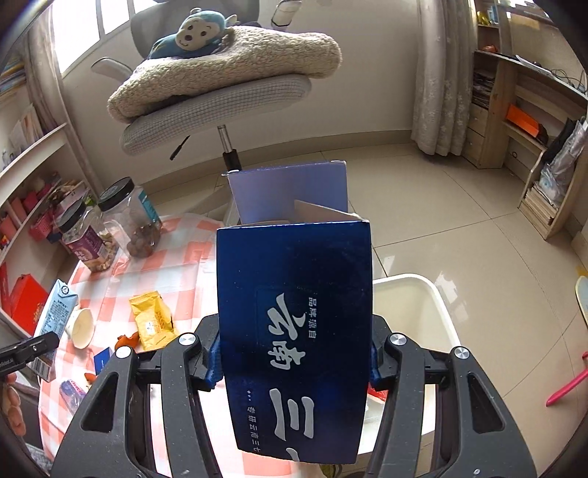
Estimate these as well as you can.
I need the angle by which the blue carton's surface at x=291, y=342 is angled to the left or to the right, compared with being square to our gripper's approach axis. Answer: left by 8°
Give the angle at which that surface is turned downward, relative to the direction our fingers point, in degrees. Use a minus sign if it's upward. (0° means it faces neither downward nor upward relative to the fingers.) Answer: -24
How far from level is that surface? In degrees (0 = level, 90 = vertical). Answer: 34°
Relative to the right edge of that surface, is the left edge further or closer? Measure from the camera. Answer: further
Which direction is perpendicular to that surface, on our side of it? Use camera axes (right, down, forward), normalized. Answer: [-0.13, -0.17, -0.98]
